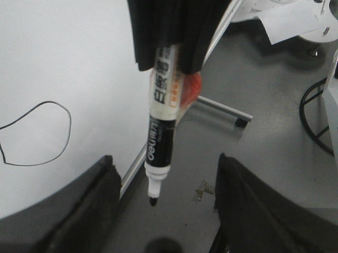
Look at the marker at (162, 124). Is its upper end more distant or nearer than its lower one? Nearer.
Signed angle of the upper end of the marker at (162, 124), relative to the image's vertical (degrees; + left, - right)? -5
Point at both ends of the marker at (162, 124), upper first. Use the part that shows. (169, 44) and (154, 205)
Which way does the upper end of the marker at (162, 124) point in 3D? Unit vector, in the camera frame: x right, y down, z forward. [0.09, -0.94, -0.33]
